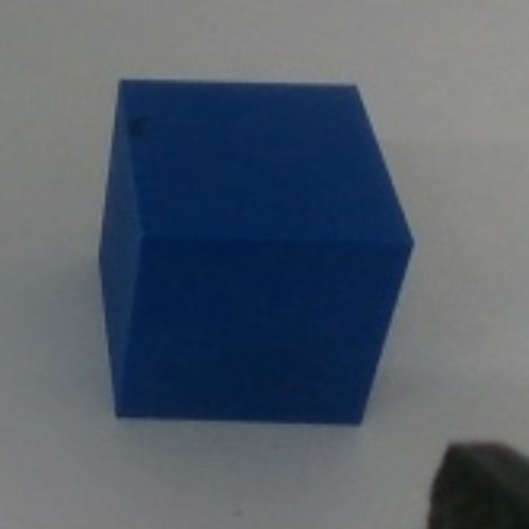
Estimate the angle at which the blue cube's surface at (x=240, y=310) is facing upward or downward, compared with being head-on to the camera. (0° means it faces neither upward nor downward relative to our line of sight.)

downward by 48°

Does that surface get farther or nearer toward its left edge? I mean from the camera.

nearer

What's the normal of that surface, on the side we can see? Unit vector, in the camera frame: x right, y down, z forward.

[0.13, 0.72, -0.69]

